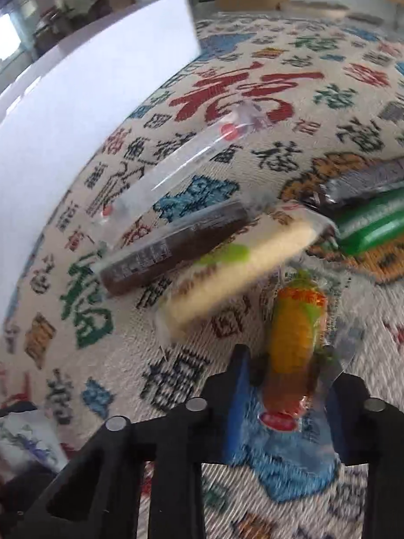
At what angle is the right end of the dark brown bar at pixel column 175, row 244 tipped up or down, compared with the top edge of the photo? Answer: Up by 28°.
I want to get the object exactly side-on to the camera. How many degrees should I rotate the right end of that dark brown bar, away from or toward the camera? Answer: Turn it away from the camera by 11°.
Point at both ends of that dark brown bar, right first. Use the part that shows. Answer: column 251, row 207 and column 103, row 286
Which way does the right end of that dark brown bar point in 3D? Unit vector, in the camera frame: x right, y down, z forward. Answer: x=0.89, y=-0.45, z=-0.12
